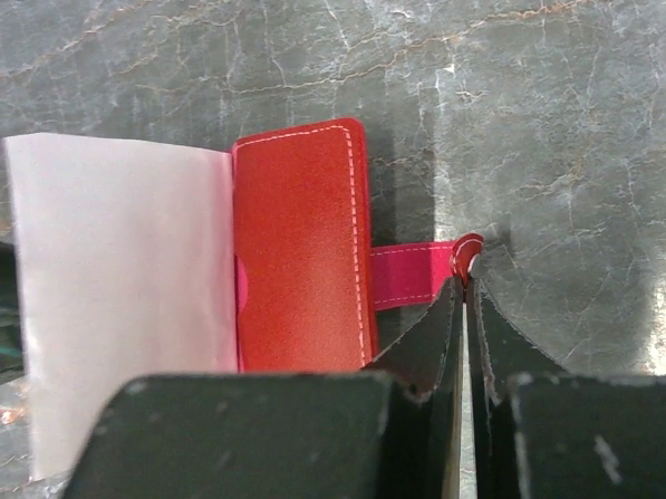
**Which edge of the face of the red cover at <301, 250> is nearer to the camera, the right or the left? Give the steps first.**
Normal (right, down, forward): x=-0.64, y=0.04, z=-0.77
Result: right

